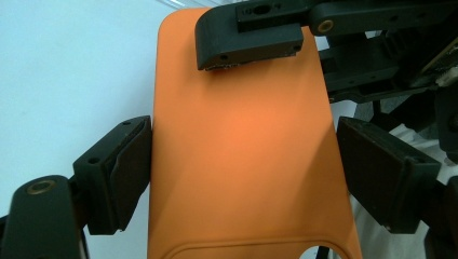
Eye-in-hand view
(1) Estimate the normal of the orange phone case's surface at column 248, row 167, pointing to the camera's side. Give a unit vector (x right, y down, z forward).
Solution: x=0.02, y=-0.32, z=-0.95
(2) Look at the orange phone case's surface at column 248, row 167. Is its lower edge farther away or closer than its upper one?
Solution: closer
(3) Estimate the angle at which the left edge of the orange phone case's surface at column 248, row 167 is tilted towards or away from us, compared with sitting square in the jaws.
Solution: 1° towards us
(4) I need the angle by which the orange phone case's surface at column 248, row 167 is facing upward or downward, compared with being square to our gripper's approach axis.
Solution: 36° upward
